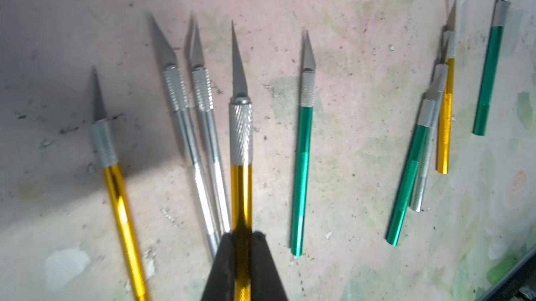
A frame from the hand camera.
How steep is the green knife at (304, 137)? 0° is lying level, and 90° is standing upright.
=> 1°
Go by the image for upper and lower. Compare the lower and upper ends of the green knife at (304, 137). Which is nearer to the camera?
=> Upper
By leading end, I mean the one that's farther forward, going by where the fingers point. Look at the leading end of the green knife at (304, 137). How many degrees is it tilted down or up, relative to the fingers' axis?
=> Up by 69°
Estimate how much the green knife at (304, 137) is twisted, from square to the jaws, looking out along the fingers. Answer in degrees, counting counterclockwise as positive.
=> -3
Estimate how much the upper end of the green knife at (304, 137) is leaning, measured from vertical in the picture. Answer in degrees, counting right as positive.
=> 4
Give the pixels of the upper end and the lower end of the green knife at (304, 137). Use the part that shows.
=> (311, 32) and (295, 256)
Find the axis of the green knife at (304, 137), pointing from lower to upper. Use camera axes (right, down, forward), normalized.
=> [0.07, -0.95, -0.30]
